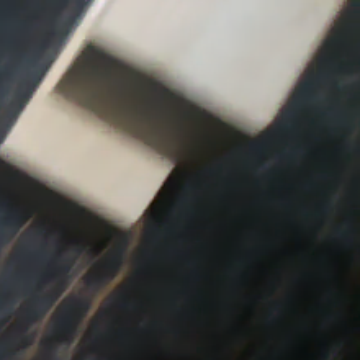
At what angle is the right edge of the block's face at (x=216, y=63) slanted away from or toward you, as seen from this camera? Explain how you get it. Normal (right, down, forward): (0.39, -0.19, -0.90)
Result: 26° away
